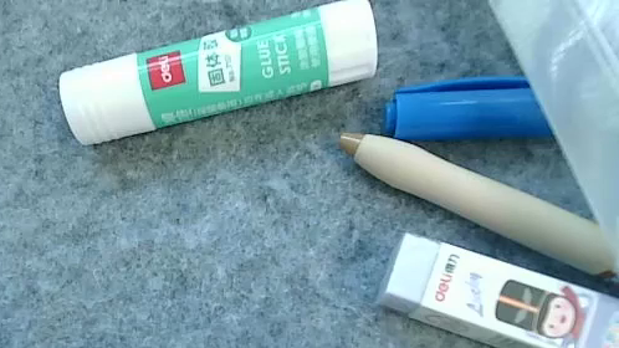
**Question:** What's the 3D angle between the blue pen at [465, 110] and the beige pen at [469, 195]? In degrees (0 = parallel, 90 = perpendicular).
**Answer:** 29°.

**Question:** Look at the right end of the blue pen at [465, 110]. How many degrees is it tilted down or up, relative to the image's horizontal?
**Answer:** 3° up.

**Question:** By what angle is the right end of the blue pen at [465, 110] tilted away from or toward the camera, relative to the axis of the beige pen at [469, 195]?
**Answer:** 14° away.

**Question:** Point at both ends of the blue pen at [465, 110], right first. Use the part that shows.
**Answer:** [554, 105] and [384, 115]

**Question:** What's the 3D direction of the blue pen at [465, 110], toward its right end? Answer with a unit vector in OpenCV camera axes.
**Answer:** x=1.00, y=-0.02, z=0.00

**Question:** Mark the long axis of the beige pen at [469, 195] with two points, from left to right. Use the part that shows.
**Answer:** [340, 137] and [616, 262]

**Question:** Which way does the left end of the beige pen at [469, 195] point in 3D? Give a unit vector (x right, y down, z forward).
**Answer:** x=-0.89, y=-0.43, z=0.18

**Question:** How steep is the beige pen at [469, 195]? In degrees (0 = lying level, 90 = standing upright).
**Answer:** 1°.

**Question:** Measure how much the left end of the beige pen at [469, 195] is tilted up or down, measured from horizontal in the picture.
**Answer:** 24° up.

